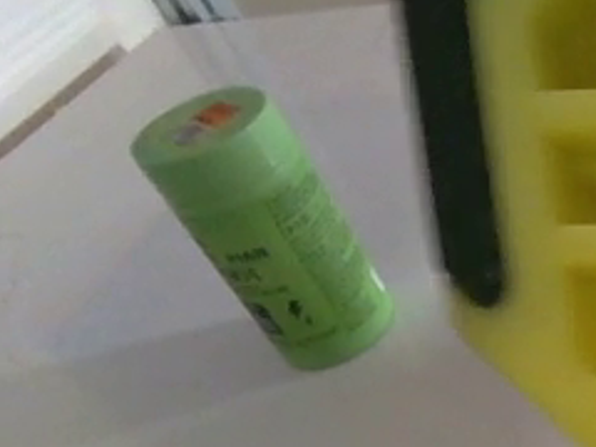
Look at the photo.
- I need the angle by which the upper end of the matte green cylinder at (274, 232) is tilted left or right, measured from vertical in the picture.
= left by 33 degrees
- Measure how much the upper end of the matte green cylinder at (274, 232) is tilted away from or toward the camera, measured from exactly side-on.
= toward the camera by 28 degrees
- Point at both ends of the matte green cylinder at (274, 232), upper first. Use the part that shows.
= (189, 99) and (354, 356)
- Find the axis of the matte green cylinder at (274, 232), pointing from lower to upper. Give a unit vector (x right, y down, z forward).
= (-0.43, -0.78, -0.46)
